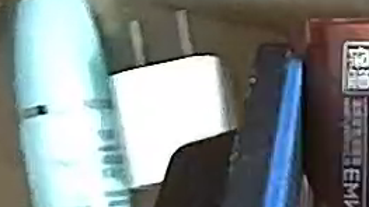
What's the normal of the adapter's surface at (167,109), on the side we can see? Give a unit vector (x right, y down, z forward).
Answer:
x=-0.23, y=0.00, z=-0.97
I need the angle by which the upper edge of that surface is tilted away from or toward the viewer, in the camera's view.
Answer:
0°
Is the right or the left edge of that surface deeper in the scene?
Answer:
Left
